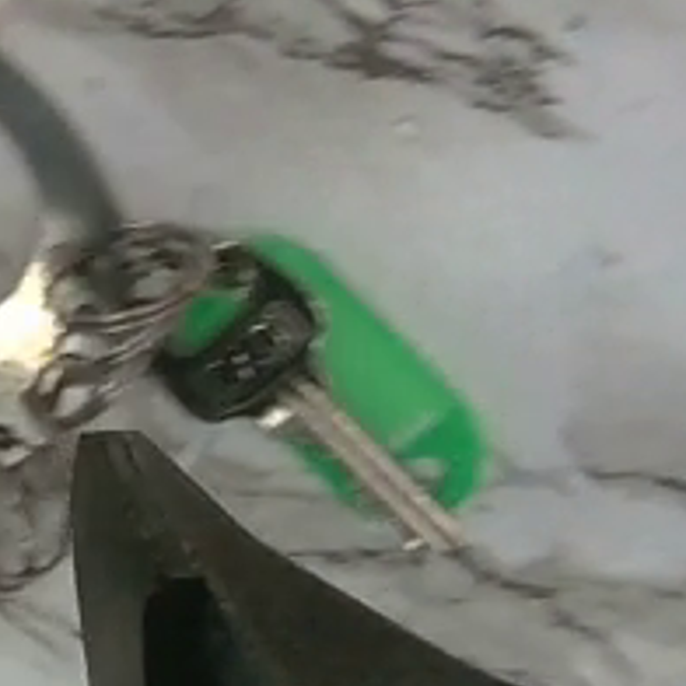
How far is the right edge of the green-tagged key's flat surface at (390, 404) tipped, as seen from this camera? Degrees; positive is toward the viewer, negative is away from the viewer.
-5
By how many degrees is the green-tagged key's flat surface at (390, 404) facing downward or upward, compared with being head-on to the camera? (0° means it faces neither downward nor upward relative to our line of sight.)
19° down
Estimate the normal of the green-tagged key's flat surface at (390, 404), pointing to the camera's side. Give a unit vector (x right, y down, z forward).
x=0.05, y=0.28, z=-0.96
